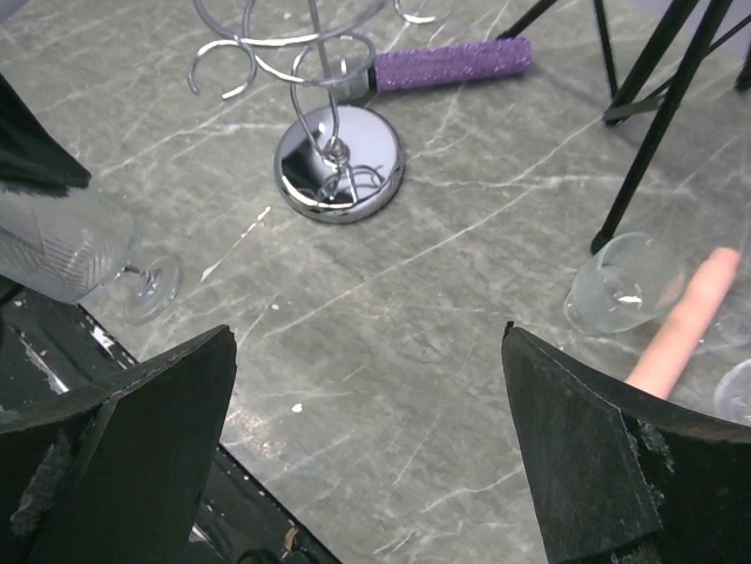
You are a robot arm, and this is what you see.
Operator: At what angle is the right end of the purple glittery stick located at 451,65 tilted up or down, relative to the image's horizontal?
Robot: 8 degrees up
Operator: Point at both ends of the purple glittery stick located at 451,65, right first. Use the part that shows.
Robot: 530,54 and 375,75
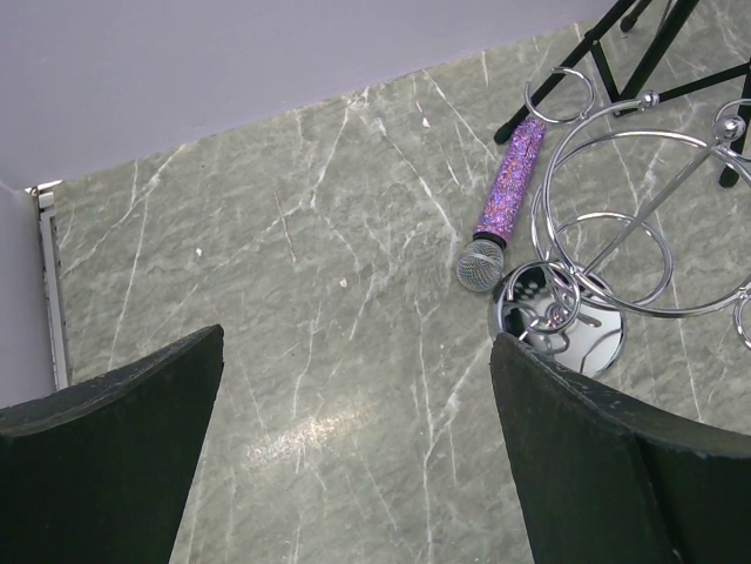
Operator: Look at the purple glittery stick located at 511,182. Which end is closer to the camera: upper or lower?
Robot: lower
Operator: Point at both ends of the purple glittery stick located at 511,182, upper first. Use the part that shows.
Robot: 533,118 and 490,243
